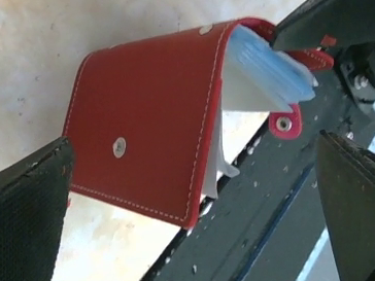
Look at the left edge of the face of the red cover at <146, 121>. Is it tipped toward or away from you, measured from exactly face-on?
Away from me.
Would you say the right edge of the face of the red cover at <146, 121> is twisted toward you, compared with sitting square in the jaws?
Yes.
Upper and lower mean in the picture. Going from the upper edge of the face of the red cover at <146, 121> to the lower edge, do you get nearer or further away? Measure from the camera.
Nearer.
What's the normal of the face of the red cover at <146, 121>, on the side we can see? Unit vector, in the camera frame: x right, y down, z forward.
[-0.69, -0.20, -0.70]
